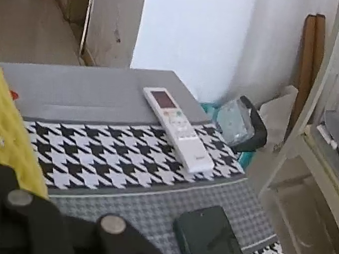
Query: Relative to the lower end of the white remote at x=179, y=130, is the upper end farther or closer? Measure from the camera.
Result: farther
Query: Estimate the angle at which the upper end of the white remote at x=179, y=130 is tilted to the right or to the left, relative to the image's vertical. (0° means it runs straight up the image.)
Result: left by 31 deg
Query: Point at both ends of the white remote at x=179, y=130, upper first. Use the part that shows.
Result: x=149, y=83 and x=205, y=178
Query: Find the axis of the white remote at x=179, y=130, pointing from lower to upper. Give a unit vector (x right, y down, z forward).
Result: x=-0.42, y=-0.65, z=0.63
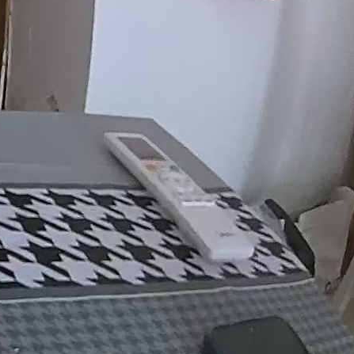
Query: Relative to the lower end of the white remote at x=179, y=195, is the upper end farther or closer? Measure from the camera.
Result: farther
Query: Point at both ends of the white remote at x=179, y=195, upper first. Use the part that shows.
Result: x=110, y=127 and x=241, y=269
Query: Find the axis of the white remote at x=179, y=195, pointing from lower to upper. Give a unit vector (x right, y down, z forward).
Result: x=-0.52, y=-0.47, z=0.71
